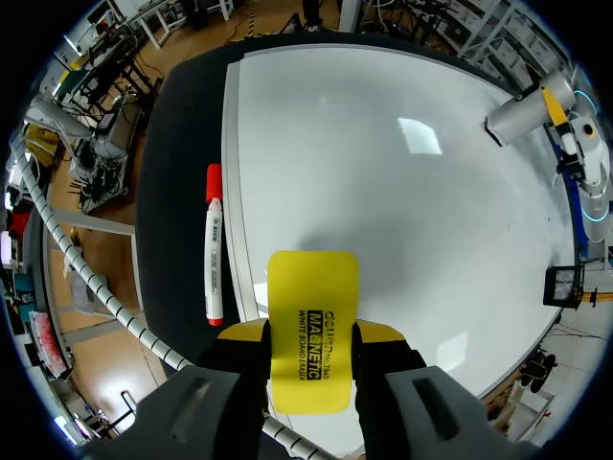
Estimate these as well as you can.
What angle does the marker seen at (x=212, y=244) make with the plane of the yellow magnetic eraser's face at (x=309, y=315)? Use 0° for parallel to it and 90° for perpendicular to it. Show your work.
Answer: Ends: upper (x=218, y=163); lower (x=217, y=325)
Axis, lower to upper (right, down, forward): x=-0.03, y=-0.99, z=0.14
Other normal: x=0.03, y=-0.23, z=-0.97
Result: 5 degrees
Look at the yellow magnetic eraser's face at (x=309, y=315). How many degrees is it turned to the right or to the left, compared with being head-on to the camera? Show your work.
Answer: Normal (right, down, forward): x=0.03, y=-0.23, z=-0.97
Result: Right by 2 degrees
